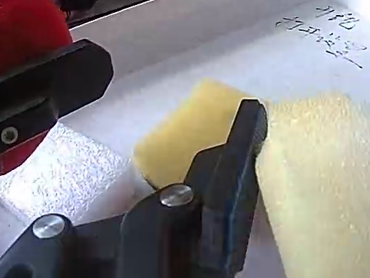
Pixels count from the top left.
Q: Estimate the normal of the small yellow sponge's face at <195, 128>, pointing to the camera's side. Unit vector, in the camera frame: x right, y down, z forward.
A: x=-0.26, y=-0.64, z=-0.72
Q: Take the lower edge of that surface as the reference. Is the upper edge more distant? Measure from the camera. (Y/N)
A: Y
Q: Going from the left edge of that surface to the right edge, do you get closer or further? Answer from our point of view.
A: closer
